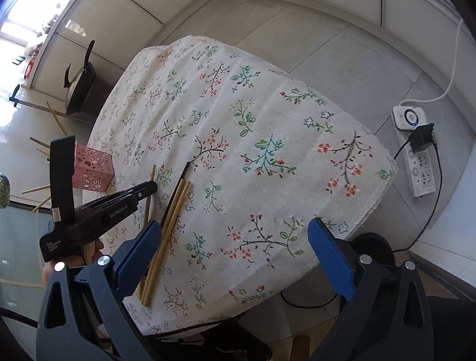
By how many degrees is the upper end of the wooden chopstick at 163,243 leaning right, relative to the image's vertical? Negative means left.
19
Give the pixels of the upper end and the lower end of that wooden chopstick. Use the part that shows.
187,181 and 144,305
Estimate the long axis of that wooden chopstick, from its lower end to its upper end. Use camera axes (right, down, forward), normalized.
(0.41, -0.91, -0.06)
